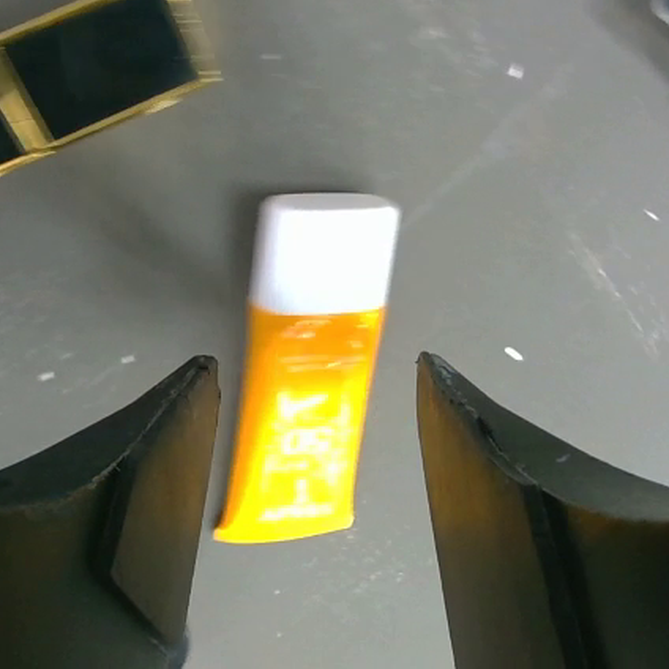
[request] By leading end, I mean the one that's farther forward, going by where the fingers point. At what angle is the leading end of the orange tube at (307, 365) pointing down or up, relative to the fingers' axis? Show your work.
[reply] Ends: upper (330, 187); lower (283, 553)
Axis, lower to upper (right, down, forward): (0.13, -0.91, -0.38)
Fingers: (-0.01, -0.81, 0.59)
Result: 59 degrees up.
